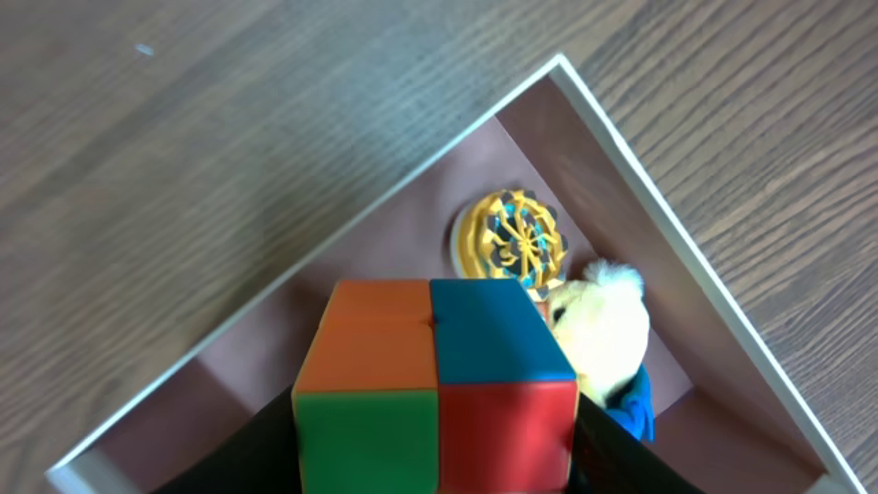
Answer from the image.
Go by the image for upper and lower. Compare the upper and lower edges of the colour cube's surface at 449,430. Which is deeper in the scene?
lower
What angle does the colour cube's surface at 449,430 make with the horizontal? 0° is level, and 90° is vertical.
4°
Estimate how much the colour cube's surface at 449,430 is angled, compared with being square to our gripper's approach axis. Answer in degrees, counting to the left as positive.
-6
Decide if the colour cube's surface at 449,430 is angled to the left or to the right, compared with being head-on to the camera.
right
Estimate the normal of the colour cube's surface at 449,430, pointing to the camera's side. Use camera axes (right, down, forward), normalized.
x=0.10, y=0.19, z=-0.98
